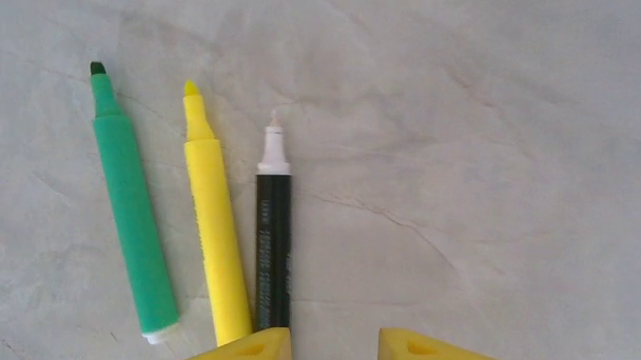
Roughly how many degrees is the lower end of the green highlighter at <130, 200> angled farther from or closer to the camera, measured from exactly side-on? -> 8° closer to the camera
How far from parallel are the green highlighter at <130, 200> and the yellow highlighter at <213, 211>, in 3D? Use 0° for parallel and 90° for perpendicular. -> 4°
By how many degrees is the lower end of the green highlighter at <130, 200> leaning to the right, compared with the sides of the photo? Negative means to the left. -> 14
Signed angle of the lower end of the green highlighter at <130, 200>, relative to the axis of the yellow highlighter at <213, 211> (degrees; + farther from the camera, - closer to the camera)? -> -2
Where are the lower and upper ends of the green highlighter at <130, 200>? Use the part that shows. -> <163, 331> and <97, 62>
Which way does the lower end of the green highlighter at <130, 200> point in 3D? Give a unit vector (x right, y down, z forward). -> [0.25, 0.97, -0.07]
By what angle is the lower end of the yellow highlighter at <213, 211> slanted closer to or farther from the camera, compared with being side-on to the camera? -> 3° closer to the camera
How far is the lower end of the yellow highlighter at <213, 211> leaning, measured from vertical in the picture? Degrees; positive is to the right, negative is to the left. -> 10
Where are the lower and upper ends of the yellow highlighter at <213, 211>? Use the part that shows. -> <237, 341> and <189, 81>
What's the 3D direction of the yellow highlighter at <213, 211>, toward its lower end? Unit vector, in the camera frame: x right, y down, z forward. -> [0.19, 0.98, -0.07]
